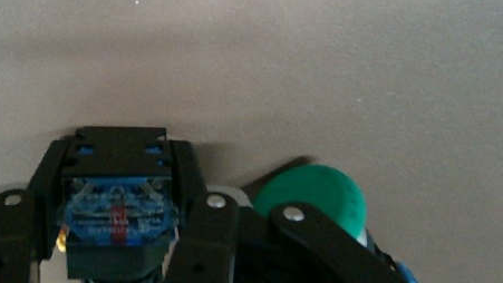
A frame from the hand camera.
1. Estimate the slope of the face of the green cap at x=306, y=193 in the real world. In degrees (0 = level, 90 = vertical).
76°
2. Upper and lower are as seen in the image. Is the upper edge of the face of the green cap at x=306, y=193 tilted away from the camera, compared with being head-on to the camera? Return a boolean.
true
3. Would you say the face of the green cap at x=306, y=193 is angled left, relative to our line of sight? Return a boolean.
true
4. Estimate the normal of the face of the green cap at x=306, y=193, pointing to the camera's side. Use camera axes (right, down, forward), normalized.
(-0.44, -0.57, -0.69)
